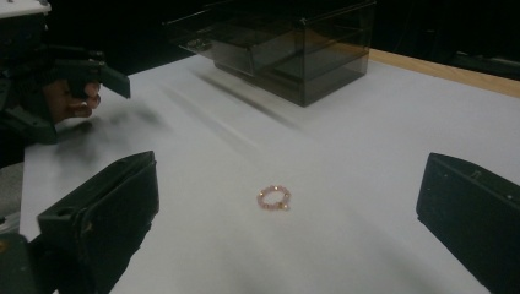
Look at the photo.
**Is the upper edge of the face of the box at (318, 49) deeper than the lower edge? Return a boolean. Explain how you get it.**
Normal (right, down, forward): x=0.60, y=0.43, z=-0.67
Result: false

